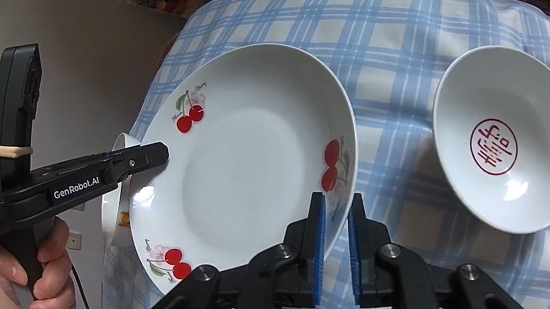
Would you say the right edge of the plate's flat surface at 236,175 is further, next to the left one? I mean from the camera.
no
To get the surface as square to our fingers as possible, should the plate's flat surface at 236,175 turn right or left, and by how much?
turn it right by 22 deg
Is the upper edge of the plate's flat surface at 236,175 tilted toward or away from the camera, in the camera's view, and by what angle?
away from the camera by 15 deg
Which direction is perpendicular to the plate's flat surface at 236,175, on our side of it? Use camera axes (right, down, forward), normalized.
(-0.51, -0.26, -0.82)
